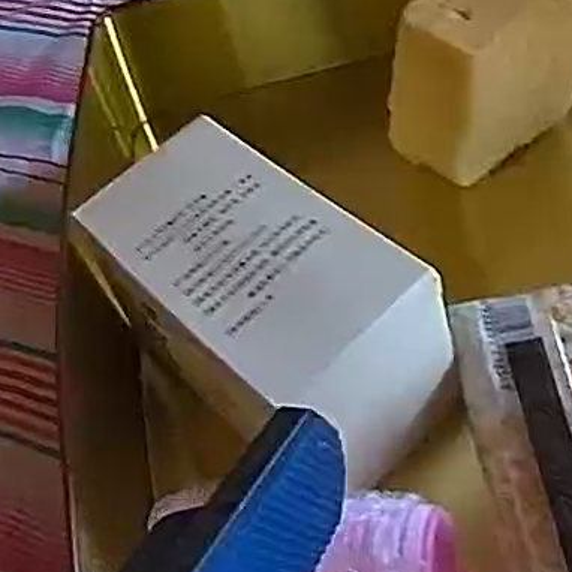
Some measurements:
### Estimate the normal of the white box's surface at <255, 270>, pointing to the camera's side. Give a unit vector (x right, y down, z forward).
x=-0.25, y=-0.63, z=-0.74

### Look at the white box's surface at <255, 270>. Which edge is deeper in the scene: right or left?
The left edge

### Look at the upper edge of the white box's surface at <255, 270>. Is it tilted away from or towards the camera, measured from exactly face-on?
Away

